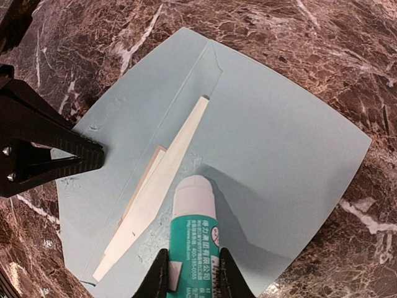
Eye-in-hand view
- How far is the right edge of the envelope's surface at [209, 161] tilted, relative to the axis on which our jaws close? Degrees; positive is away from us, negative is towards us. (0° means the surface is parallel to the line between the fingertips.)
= -17
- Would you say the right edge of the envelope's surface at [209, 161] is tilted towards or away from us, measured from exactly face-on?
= Towards.
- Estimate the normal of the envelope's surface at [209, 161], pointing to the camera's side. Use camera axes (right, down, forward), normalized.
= (-0.27, -0.02, -0.96)
